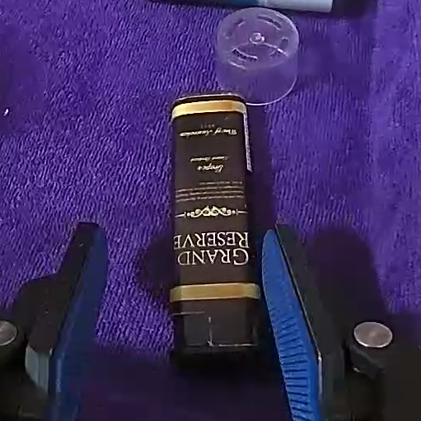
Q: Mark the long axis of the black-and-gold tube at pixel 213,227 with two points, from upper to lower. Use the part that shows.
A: 203,95 and 221,360
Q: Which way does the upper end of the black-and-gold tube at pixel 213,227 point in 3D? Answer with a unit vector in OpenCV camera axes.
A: (-0.06, -0.92, 0.39)
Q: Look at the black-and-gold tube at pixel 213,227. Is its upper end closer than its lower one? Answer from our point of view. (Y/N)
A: N
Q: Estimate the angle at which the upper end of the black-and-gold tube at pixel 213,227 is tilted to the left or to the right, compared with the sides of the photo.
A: Left by 4 deg.
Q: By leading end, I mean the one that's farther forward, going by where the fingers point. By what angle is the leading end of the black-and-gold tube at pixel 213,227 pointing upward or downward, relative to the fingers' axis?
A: Up by 41 deg.
